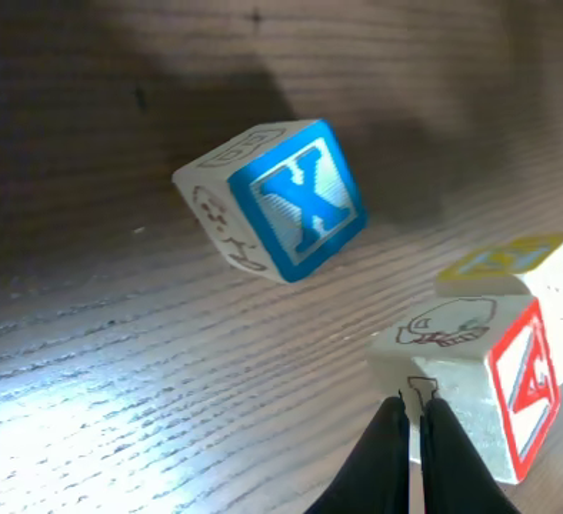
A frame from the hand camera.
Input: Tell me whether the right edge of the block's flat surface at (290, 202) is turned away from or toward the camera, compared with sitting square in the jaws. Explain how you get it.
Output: Normal (right, down, forward): (0.50, 0.14, -0.85)
Line between the fingertips: (0.96, 0.01, -0.28)
Result: away from the camera
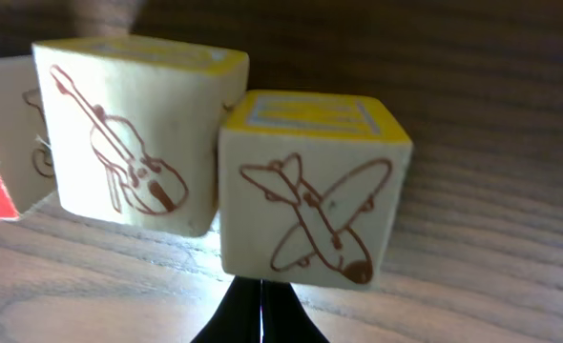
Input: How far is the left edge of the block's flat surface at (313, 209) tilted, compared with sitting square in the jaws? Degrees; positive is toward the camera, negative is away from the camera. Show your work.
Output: Normal (right, down, forward): (-0.03, 0.42, -0.91)
Line between the fingertips: (1.00, 0.01, 0.08)
Result: -6
